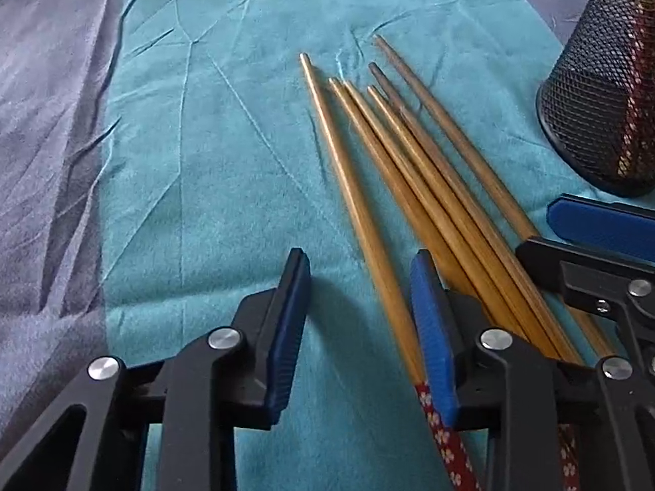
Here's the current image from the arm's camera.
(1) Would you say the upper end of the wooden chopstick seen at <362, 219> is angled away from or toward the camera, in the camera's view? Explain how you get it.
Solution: Ends: upper <301, 53>; lower <424, 383>
Axis, lower to upper (right, down, forward): (-0.28, -0.88, 0.38)
Result: away from the camera
